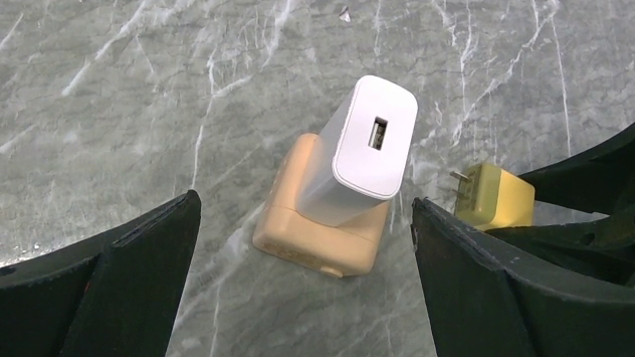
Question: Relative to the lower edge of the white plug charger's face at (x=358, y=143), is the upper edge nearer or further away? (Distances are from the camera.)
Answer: further away

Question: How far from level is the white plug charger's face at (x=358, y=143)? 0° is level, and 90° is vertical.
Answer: 2°

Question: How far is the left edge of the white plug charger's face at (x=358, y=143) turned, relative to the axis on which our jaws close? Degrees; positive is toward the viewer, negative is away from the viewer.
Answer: 16

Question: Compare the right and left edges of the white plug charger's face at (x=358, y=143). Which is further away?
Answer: right

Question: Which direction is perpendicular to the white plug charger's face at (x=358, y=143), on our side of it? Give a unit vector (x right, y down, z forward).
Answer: [0.27, -0.28, -0.92]

